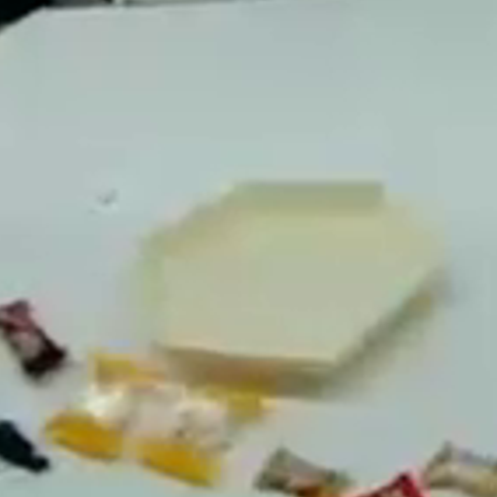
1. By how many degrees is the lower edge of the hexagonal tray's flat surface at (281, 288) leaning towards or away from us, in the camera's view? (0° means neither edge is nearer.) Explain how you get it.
Normal (right, down, forward): (-0.17, -0.79, -0.58)
Result: towards us by 50 degrees
